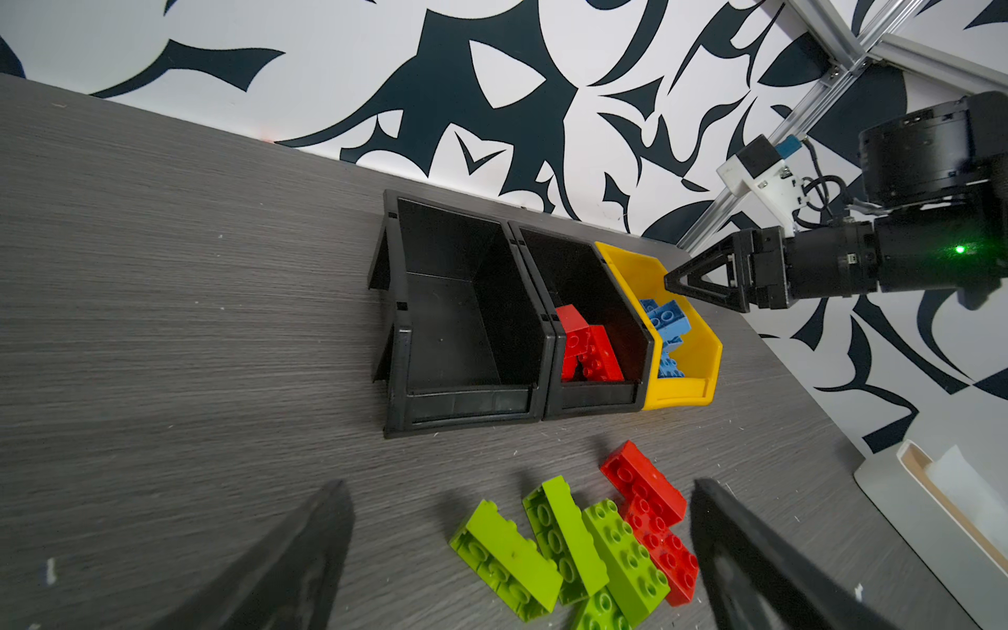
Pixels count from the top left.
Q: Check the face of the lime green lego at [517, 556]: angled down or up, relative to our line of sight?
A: Up.
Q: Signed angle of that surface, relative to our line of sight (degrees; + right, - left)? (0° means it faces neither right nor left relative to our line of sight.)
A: 26
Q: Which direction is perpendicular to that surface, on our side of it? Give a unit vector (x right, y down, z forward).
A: [0.41, -0.65, -0.65]
